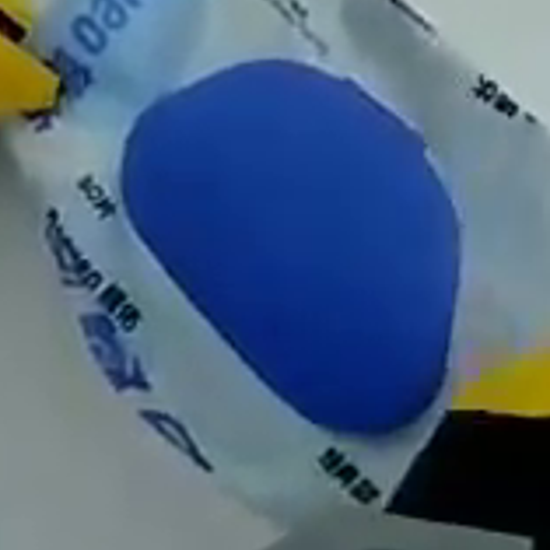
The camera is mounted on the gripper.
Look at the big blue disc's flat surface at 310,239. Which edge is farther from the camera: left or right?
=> the left edge
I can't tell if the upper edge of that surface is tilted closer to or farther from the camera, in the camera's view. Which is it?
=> farther from the camera
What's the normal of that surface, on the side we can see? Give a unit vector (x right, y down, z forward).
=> (-0.47, -0.17, -0.86)
